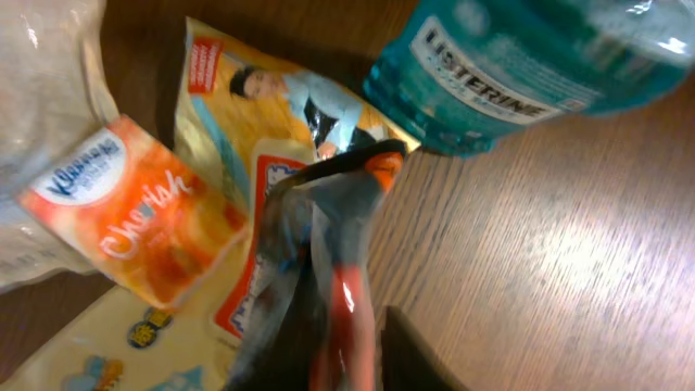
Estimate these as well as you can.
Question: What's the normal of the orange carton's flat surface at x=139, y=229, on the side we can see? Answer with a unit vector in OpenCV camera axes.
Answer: (0.41, -0.21, -0.89)

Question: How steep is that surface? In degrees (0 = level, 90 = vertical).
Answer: 21°

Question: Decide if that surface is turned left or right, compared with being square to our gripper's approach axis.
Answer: Right

